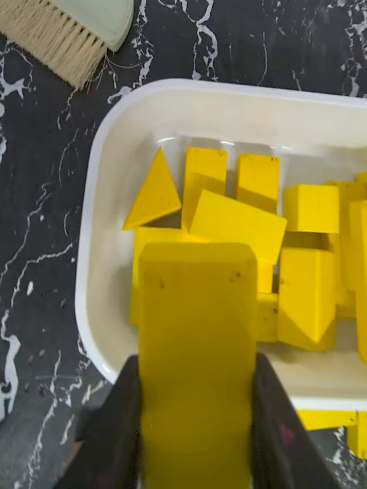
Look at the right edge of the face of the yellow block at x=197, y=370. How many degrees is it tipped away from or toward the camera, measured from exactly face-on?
Away from the camera by 5 degrees.

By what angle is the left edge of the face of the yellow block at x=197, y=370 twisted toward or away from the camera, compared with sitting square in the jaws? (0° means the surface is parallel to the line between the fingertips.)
Toward the camera by 4 degrees.

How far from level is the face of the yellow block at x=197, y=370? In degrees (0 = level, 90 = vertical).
9 degrees.

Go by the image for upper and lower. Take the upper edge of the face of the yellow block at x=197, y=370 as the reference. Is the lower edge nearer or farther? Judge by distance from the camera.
Farther.

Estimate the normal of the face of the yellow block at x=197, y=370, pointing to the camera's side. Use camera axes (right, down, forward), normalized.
[0.03, 0.18, -0.98]

